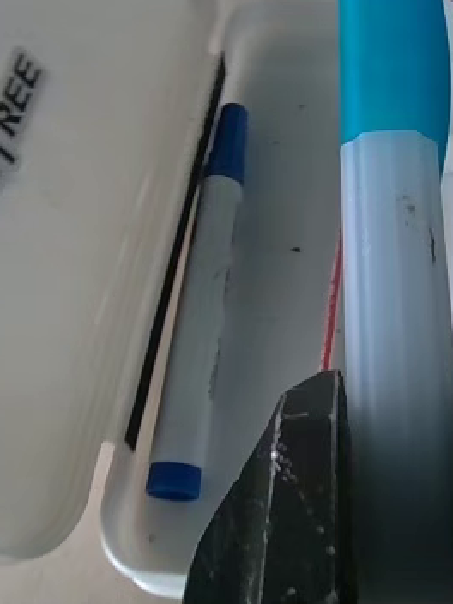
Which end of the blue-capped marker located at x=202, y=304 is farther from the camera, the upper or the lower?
upper
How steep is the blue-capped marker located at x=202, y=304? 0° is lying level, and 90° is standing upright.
3°
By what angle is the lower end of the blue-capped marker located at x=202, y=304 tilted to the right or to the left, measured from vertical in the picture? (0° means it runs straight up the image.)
9° left
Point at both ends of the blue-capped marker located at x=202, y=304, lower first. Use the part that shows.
x=171, y=500 and x=235, y=104
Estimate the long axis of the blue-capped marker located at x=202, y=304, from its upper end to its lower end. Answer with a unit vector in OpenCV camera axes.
[-0.13, 0.88, -0.45]
